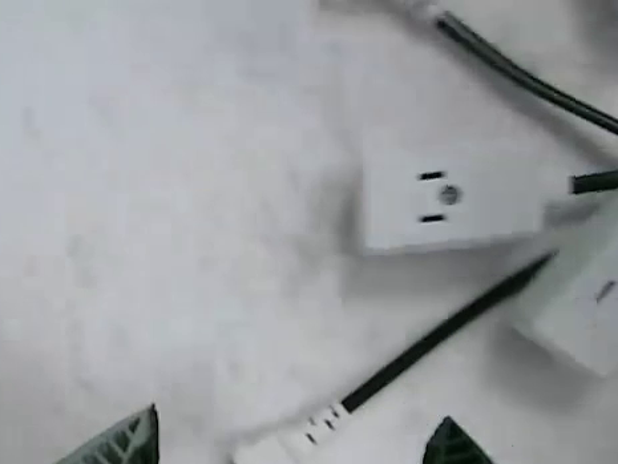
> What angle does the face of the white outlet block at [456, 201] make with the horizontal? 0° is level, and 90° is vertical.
3 degrees
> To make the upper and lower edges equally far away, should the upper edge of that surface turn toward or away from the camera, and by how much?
turn it 6 degrees toward the camera
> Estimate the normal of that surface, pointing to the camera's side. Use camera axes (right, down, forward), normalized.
x=0.04, y=-0.06, z=-1.00
